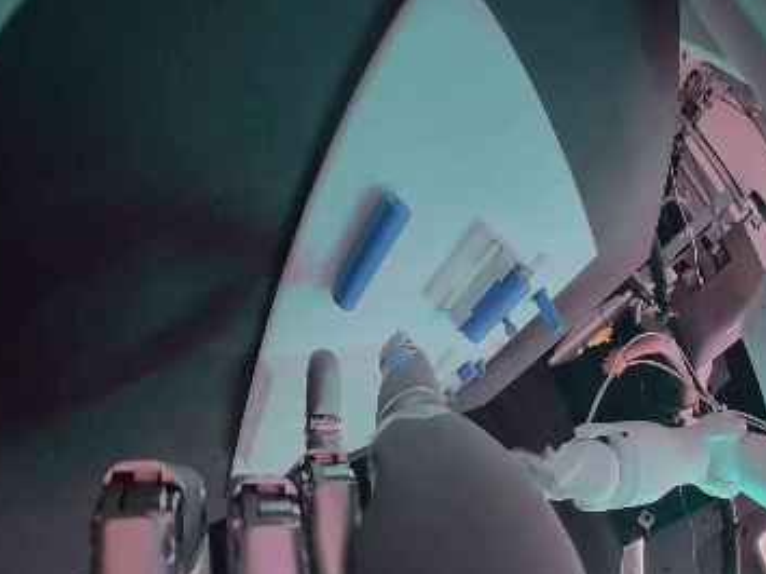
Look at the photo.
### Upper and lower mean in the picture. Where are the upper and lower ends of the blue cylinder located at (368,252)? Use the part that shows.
(399,200) and (339,304)

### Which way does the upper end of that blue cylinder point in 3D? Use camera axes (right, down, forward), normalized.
[0.56, -0.71, -0.43]

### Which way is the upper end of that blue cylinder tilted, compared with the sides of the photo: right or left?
right

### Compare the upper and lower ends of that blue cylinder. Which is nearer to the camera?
the upper end

